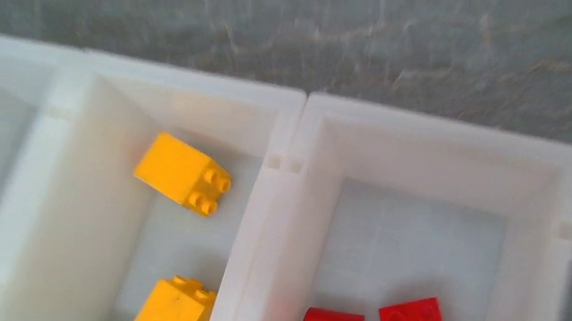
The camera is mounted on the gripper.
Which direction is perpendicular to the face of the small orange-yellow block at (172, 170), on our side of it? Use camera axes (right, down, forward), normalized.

[-0.24, -0.36, -0.90]

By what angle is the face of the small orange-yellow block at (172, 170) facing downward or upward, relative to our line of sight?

Up by 22°

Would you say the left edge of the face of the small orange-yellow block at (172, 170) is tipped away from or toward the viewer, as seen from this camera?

Away

